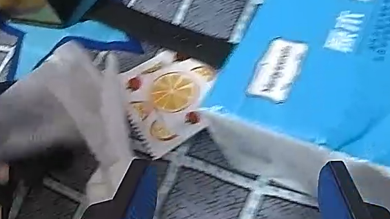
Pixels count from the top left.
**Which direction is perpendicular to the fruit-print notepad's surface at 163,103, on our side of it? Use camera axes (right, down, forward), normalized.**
x=-0.27, y=-0.52, z=-0.81

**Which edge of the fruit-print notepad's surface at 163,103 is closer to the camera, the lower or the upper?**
The lower edge

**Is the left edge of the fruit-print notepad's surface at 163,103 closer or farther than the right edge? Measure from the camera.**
Farther

